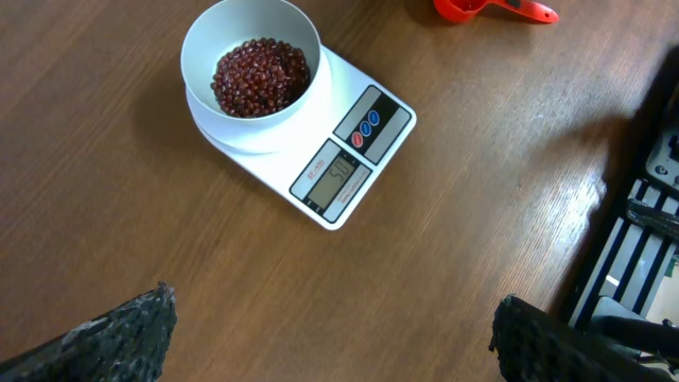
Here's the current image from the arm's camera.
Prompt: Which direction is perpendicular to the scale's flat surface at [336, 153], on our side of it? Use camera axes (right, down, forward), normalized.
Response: [0.10, -0.14, -0.98]

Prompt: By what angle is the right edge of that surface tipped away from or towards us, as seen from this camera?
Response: 5 degrees away

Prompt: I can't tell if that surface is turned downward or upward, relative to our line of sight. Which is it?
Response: up

